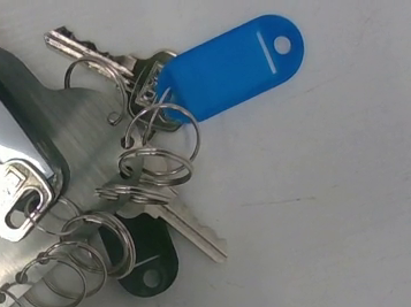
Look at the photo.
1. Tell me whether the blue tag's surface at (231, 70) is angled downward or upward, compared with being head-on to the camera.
up
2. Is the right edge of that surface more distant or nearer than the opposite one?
more distant
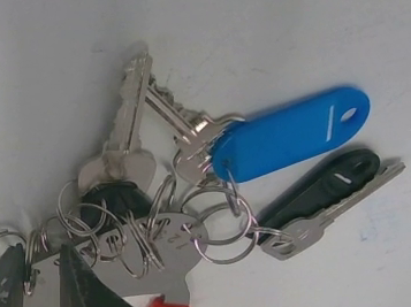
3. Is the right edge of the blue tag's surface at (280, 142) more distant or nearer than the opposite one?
more distant
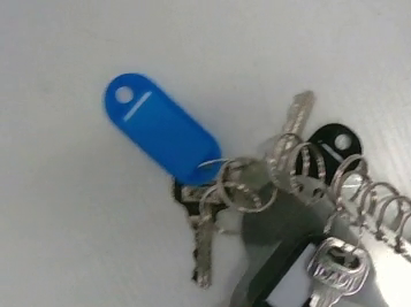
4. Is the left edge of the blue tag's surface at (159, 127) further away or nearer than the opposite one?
further away
